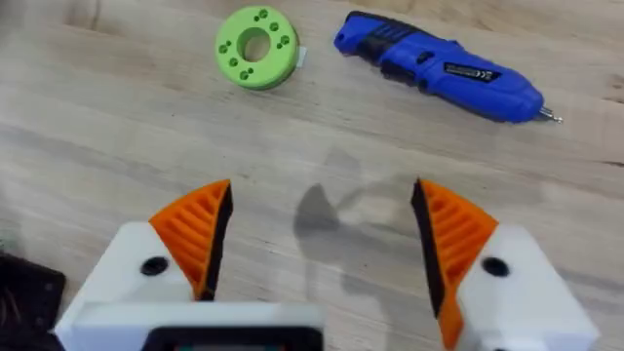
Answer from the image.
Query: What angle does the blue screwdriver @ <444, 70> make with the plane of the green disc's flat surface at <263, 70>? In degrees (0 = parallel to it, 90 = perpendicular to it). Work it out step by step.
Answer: Ends: left <340, 24>; right <561, 121>
Axis, right to left (right, down, forward): x=-0.86, y=-0.47, z=0.20
Other normal: x=-0.15, y=-0.03, z=-0.99
Result: 3 degrees
